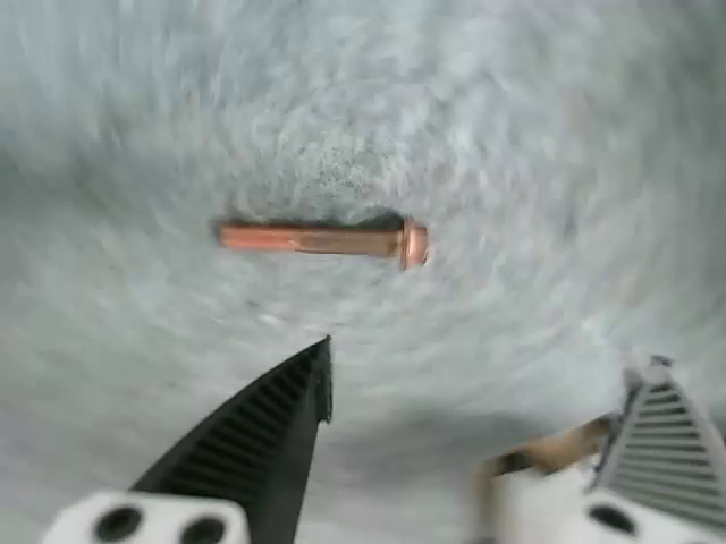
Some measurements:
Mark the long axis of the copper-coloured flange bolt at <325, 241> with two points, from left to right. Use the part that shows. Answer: <219, 235> and <427, 246>
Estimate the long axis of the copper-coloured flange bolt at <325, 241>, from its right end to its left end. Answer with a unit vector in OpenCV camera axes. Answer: [-1.00, -0.05, -0.08]
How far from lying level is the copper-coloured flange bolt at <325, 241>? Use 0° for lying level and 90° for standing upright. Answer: 0°
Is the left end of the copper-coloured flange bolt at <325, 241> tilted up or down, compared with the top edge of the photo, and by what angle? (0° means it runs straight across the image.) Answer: 3° up
